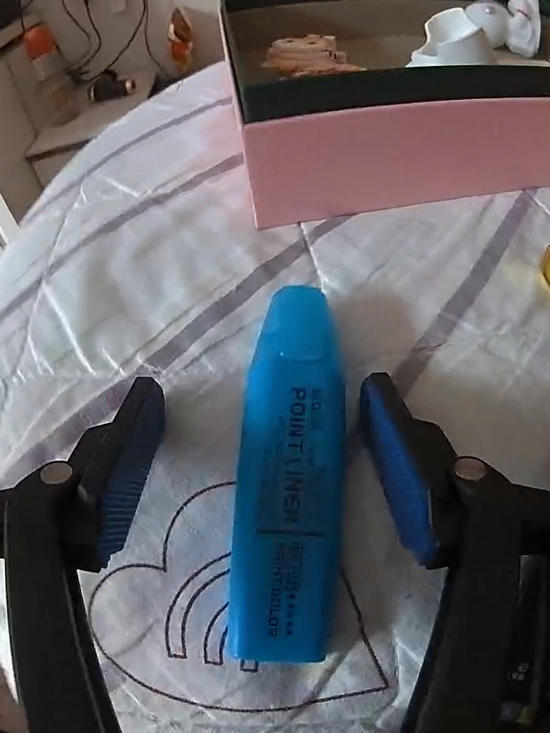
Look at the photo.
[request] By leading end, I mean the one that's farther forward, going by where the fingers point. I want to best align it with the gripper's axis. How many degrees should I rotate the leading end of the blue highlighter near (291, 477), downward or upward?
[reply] Turn it 37° down
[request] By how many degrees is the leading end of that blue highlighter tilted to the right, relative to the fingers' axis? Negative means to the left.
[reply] 6
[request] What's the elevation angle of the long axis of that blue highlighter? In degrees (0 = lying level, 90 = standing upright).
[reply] 6°
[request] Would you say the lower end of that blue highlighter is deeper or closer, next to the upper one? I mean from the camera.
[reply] Closer
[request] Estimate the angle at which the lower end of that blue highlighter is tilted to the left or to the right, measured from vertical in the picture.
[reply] 4° left
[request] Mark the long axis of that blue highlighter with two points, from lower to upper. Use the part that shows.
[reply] (276, 662) and (300, 286)
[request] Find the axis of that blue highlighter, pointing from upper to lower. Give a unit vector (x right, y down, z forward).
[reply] x=-0.06, y=0.90, z=-0.44
